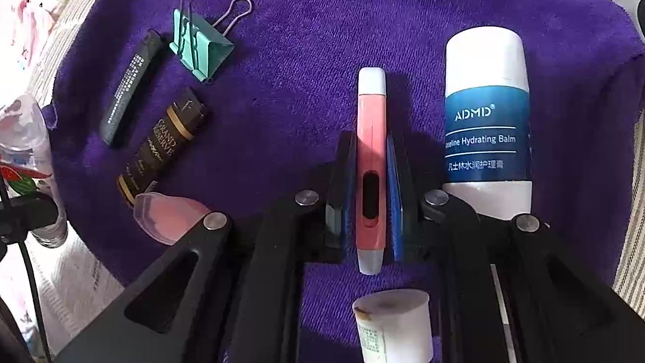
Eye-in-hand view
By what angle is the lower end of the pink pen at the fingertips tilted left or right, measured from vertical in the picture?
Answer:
0 degrees
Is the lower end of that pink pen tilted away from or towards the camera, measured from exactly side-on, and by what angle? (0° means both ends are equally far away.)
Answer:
towards by 2 degrees
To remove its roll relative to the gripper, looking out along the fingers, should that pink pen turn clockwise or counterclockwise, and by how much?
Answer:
0 degrees
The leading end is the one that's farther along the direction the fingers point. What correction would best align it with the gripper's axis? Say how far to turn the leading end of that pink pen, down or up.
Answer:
turn it down by 53 degrees
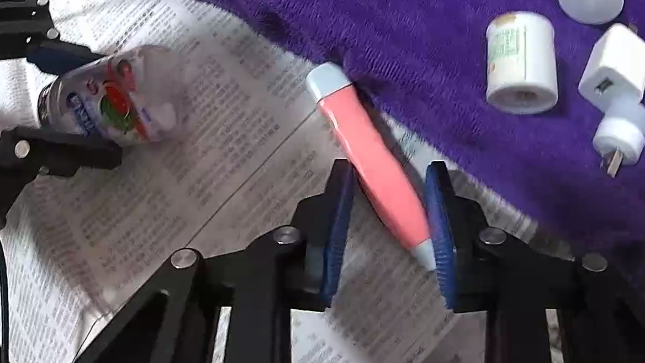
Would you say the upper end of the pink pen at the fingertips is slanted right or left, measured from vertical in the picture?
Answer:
left
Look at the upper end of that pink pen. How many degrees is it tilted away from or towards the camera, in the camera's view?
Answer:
away by 6 degrees
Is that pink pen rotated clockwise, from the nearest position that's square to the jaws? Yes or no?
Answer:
no
